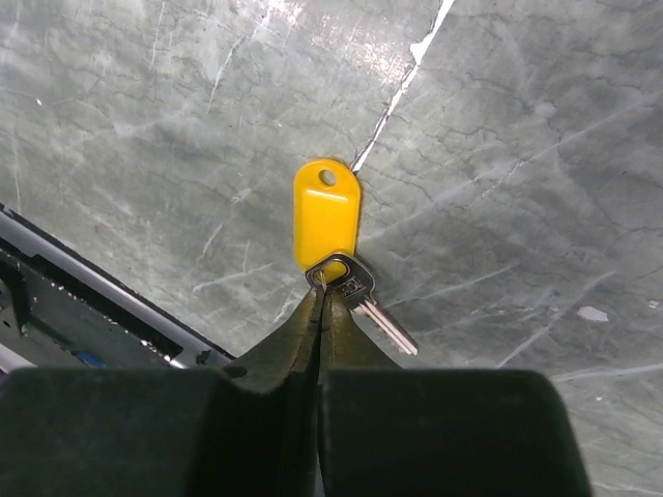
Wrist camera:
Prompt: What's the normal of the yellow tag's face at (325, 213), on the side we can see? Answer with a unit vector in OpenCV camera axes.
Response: x=-0.39, y=0.53, z=-0.76

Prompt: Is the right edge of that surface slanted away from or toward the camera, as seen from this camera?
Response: toward

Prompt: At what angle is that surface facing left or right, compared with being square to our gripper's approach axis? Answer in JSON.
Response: {"direction": "left", "degrees": 22}

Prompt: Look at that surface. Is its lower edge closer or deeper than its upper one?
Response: deeper

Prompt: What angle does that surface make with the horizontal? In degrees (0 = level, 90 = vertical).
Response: 1 degree

